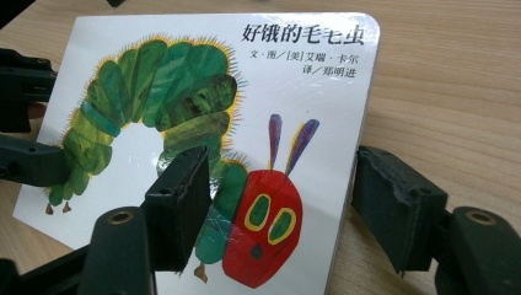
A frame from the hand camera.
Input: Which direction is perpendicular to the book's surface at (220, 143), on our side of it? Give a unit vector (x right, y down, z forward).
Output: x=-0.39, y=-0.17, z=-0.91
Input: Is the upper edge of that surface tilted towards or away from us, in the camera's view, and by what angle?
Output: 12° away.
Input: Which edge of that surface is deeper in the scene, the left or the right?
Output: Left.
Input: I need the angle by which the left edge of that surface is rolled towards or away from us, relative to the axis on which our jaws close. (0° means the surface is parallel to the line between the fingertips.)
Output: 23° away.
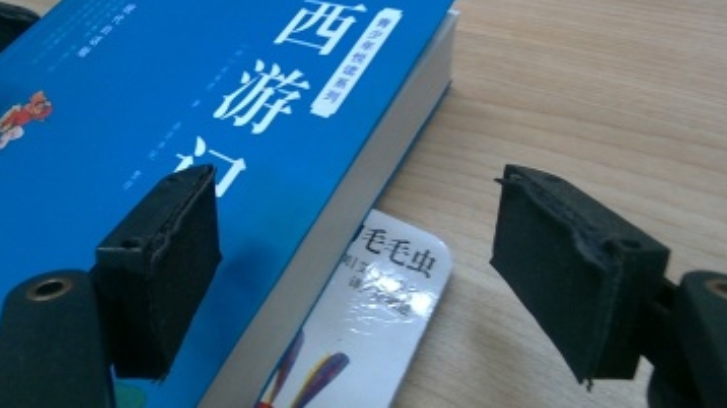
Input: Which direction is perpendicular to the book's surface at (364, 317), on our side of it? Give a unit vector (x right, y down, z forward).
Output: x=-0.10, y=-0.46, z=-0.88
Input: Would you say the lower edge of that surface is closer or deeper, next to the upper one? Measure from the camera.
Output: Closer.
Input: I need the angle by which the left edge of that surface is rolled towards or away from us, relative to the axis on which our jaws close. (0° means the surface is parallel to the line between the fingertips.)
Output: 11° away.
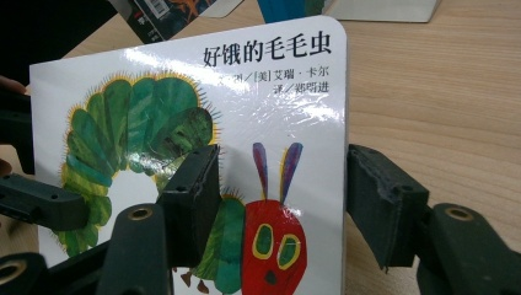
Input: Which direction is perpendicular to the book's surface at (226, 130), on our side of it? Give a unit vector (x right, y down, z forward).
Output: x=-0.39, y=-0.05, z=-0.92
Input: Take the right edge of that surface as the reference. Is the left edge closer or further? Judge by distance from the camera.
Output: Further.
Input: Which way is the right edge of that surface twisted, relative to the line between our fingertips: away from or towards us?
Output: Towards.
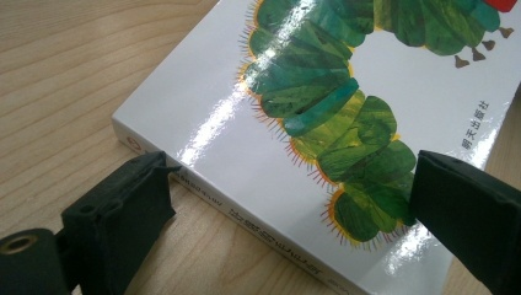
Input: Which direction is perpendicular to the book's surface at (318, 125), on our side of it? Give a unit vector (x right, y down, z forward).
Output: x=0.16, y=-0.33, z=-0.93
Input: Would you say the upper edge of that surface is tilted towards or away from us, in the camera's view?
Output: Away.
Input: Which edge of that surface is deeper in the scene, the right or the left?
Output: Right.
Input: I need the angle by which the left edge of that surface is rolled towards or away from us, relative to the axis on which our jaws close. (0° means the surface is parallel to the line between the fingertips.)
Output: 9° towards.
